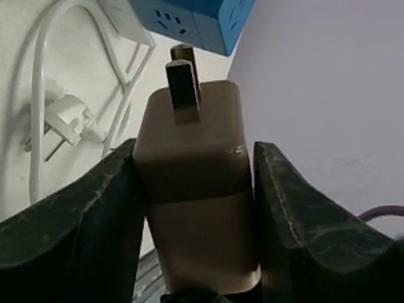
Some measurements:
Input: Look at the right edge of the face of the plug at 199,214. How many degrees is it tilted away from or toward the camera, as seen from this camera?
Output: 5° toward
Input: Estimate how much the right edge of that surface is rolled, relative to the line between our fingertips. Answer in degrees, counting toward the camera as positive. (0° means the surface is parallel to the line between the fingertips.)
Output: 1
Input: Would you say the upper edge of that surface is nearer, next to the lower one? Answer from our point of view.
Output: Yes
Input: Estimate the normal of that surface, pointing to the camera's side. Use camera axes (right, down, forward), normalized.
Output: x=-0.06, y=0.56, z=-0.82
